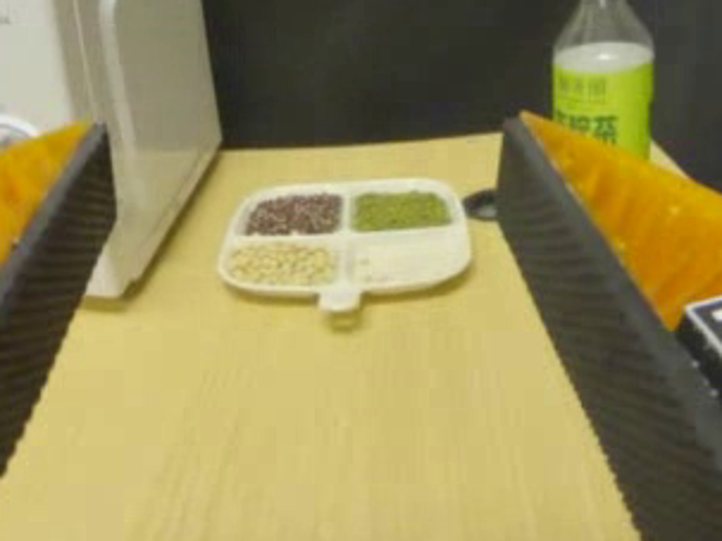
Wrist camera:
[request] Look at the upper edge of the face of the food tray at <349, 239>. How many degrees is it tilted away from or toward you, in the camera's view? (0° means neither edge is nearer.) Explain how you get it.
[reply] Normal (right, down, forward): [-0.06, -0.81, -0.58]
Result: Away from me by 57°
